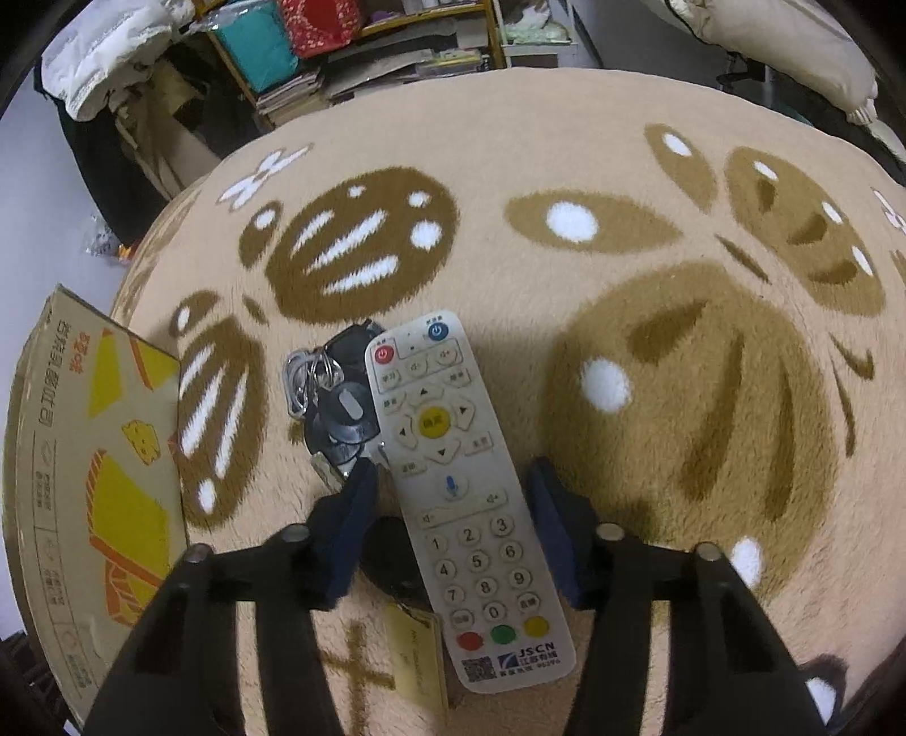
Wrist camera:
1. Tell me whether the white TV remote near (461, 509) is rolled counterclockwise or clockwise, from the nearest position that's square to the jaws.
Counterclockwise
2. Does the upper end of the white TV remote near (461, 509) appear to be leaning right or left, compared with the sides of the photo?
Left
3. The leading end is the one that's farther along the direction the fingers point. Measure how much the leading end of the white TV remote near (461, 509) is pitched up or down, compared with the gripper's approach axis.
Up by 52 deg
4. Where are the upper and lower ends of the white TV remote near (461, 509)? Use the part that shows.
(409, 320) and (518, 691)
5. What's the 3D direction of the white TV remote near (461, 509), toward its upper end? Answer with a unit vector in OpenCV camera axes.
[-0.27, -0.88, 0.40]
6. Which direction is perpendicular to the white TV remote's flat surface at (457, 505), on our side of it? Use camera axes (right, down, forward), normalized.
[-0.25, -0.34, -0.91]
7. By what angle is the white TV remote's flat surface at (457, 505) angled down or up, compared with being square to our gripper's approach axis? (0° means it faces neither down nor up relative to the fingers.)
Up by 34 deg
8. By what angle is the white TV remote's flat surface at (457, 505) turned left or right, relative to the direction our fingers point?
Left by 17 deg
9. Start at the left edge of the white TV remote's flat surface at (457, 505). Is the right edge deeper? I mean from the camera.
No
